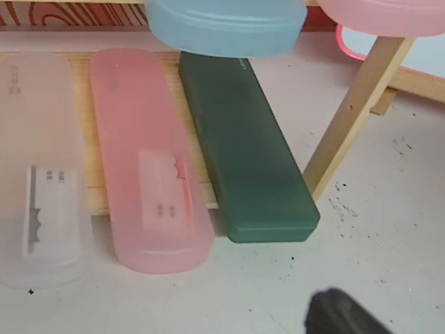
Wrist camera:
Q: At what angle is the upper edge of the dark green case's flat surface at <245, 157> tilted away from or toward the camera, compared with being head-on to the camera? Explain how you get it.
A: Normal (right, down, forward): [0.22, -0.60, -0.77]
Result: away by 39 degrees
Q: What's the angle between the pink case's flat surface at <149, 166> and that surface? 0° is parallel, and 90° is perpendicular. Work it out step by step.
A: Normal (right, down, forward): [0.22, -0.59, -0.77]
Other normal: [0.22, -0.60, -0.77]
Result: 0 degrees
